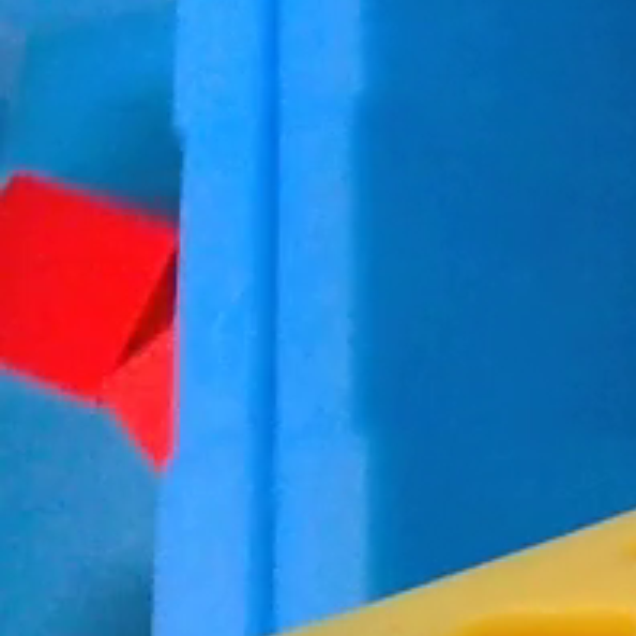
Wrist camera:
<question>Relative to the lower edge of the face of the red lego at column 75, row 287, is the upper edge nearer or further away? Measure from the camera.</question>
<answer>Further away</answer>
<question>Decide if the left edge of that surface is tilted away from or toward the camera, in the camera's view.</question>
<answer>Away from the camera</answer>
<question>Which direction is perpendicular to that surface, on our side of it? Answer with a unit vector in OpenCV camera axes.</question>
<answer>x=-0.58, y=-0.09, z=-0.81</answer>
